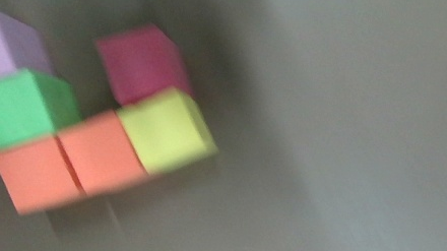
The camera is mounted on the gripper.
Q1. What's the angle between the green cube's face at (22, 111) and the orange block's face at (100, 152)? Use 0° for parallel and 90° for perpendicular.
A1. 5°

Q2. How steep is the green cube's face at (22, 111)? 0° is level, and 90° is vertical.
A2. 4°

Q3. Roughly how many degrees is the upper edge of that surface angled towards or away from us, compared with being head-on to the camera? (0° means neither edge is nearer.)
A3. away by 4°

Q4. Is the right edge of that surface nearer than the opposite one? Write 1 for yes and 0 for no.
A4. 1

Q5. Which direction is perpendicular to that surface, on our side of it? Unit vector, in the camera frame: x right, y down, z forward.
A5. [-0.11, -0.06, -0.99]

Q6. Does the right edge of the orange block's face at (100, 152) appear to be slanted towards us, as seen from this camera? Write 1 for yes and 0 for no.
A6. 1

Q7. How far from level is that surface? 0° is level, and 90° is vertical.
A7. 1°

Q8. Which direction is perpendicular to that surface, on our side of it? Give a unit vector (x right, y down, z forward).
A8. [-0.20, -0.09, -0.98]

